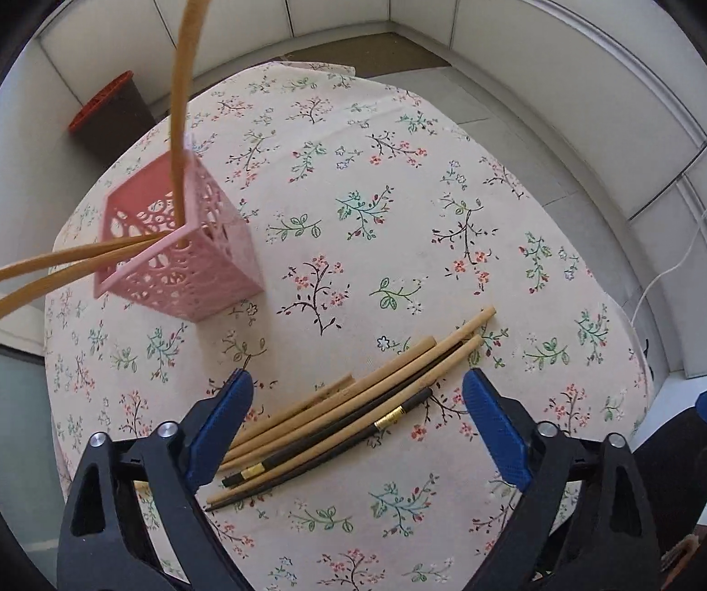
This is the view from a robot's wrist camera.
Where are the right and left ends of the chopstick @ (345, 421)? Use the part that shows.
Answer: (460, 343) and (222, 483)
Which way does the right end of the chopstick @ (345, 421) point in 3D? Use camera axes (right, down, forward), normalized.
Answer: [0.84, -0.53, 0.10]
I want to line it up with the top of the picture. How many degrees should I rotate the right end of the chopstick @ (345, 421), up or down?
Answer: turn it 30 degrees down
